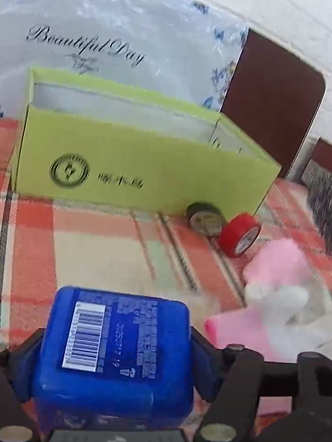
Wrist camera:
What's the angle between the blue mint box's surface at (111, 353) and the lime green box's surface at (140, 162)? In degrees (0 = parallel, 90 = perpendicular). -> 89 degrees.
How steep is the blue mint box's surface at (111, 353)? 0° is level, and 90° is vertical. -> 10 degrees.
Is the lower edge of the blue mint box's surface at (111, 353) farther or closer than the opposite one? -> Closer.
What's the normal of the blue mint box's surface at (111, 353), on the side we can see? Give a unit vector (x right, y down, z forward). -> (0.21, -0.80, -0.57)
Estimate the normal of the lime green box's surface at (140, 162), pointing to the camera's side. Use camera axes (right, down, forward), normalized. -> (0.30, 0.61, -0.73)
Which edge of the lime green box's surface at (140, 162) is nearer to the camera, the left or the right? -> The left edge.
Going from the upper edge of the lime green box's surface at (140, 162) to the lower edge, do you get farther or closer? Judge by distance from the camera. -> Farther.
